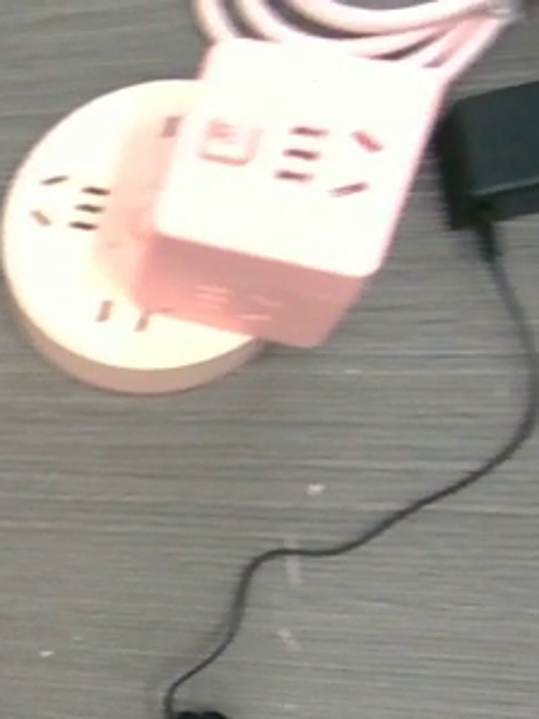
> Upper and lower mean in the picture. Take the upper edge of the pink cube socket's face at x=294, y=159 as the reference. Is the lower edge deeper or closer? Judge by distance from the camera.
Closer
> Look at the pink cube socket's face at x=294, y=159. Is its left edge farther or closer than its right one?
Closer
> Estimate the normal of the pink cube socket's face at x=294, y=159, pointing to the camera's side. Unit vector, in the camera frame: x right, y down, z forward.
x=0.17, y=-0.29, z=-0.94
